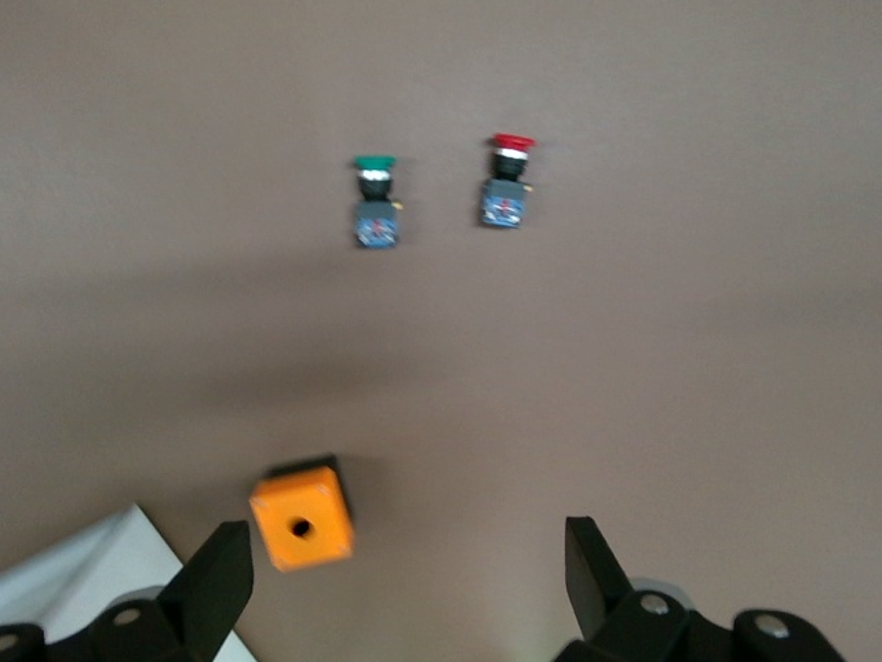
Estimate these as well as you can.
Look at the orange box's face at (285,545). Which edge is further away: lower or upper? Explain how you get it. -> Normal (right, down, forward): [0.08, 0.25, -0.97]
Result: the lower edge
